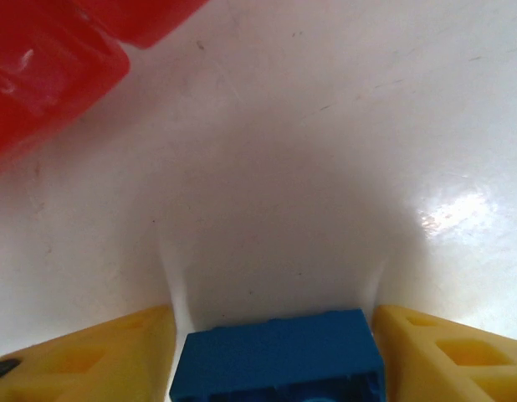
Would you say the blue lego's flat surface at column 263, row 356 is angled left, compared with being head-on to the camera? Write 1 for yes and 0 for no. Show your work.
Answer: Normal (right, down, forward): [-0.16, -0.95, -0.27]
Result: 1
